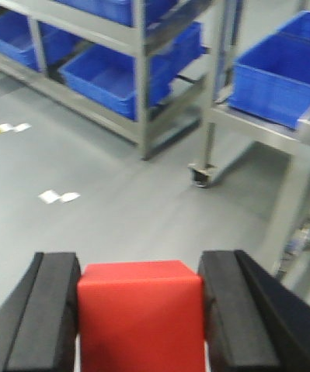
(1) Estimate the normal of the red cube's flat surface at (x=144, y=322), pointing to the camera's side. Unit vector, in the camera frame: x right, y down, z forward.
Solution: x=0.09, y=0.12, z=-0.99
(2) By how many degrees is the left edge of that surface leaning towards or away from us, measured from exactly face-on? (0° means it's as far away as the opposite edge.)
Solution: towards us by 4 degrees
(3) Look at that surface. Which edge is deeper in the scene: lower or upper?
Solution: the lower edge
